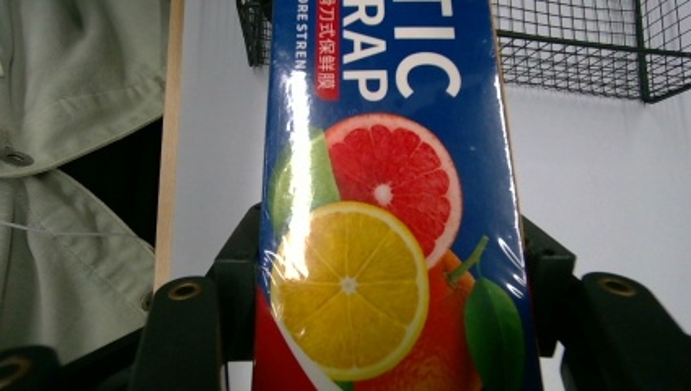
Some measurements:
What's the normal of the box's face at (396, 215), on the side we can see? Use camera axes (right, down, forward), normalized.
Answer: [0.00, -0.24, -0.97]
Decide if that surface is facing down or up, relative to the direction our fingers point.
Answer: Up
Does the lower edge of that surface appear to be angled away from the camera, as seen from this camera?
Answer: Nope
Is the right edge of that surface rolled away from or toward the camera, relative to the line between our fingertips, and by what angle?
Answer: 0 deg
